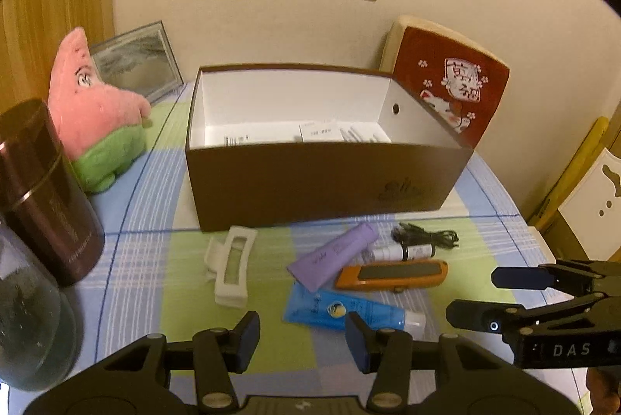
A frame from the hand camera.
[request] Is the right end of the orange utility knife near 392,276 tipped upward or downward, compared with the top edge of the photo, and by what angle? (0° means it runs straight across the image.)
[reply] 4° up
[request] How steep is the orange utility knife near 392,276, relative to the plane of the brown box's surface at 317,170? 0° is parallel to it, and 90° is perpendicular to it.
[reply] 7°
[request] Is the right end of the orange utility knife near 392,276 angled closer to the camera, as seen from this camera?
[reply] no
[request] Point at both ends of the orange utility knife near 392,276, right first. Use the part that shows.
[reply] 448,271 and 335,279
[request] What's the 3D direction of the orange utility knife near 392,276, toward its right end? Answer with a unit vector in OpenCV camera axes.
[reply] x=0.99, y=-0.01, z=0.16
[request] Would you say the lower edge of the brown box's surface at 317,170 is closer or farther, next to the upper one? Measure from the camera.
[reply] farther
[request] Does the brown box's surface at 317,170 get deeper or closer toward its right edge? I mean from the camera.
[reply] deeper
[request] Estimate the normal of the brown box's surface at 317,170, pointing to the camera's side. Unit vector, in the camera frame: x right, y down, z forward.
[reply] x=0.24, y=0.74, z=-0.63
